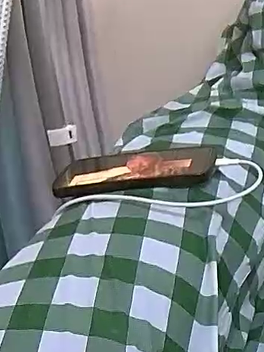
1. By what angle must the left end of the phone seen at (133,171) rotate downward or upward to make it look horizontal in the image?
Turn it up by 7 deg.
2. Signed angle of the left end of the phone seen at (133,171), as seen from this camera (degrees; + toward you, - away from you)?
-12
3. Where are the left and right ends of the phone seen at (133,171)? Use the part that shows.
(51,182) and (216,163)
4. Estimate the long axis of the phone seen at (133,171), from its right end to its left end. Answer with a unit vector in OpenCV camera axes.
[-0.98, 0.08, 0.20]
